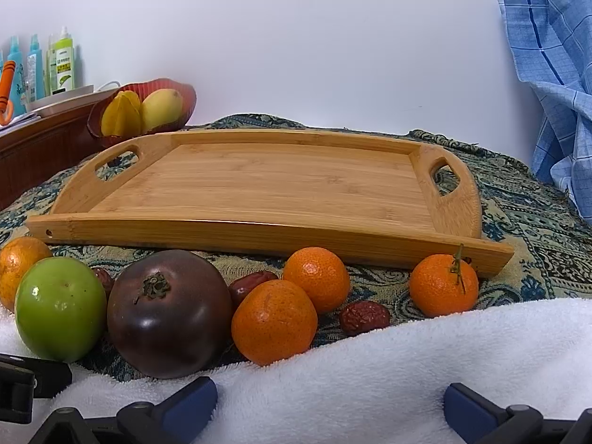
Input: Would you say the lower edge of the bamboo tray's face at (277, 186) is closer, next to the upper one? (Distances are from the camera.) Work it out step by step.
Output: Normal (right, down, forward): x=0.01, y=-0.89, z=-0.45
Result: yes
